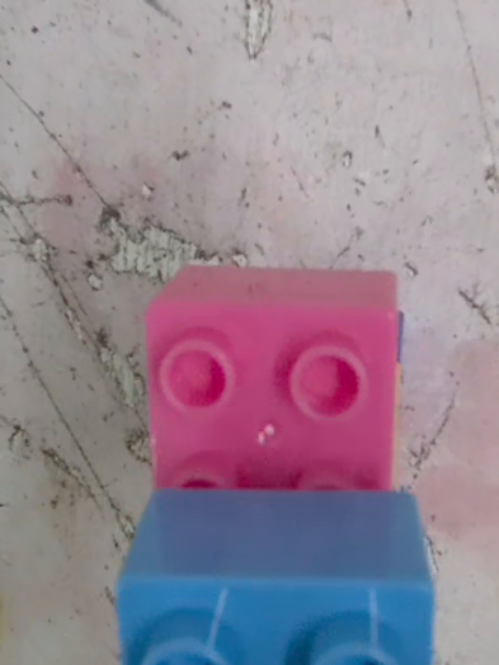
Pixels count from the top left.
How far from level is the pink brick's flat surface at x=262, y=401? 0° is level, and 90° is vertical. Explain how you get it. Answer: Normal (right, down, forward): (-0.06, 0.15, -0.99)
Up: (-0.19, 0.28, -0.94)
Result: 11 degrees
